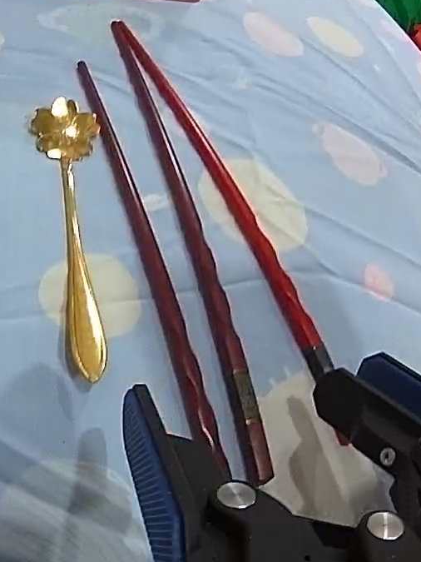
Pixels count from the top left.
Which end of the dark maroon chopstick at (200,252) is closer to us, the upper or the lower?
the lower end
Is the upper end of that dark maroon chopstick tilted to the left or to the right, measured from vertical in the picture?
to the left
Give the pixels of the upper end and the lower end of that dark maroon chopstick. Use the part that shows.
(115,27) and (262,483)
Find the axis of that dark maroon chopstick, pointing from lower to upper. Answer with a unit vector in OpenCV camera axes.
x=-0.28, y=-0.87, z=0.41
